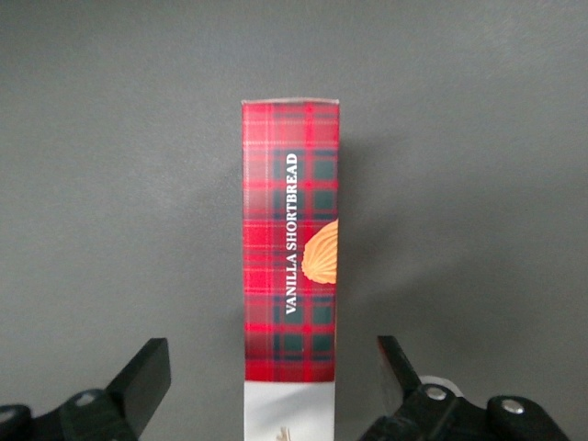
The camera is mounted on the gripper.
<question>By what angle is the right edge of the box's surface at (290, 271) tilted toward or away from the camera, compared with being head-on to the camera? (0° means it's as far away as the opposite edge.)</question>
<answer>2° toward</answer>
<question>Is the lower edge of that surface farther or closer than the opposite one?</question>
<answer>Farther</answer>
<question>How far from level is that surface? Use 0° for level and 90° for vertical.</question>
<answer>1°</answer>
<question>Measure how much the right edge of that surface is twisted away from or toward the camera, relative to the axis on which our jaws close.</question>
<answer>1° toward</answer>
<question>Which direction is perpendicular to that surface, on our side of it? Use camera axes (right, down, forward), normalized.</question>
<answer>x=-0.02, y=0.10, z=-0.99</answer>
